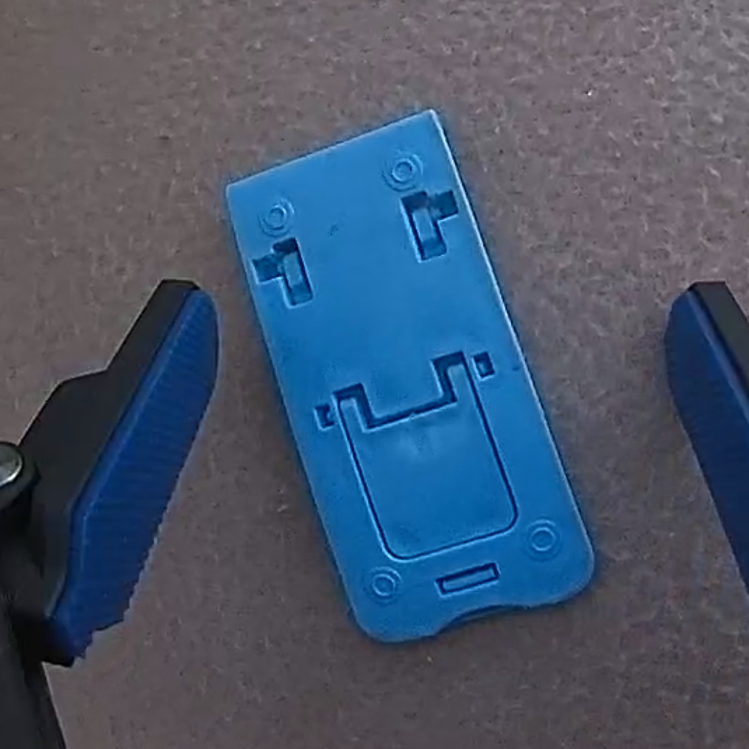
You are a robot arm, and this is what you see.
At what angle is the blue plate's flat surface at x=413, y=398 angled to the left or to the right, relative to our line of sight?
To the left by 12°
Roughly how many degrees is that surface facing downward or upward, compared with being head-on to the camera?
Downward by 2°
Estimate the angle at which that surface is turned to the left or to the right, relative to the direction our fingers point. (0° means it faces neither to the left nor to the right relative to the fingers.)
To the left by 12°
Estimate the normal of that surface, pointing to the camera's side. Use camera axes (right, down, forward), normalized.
(-0.24, 0.01, -0.97)
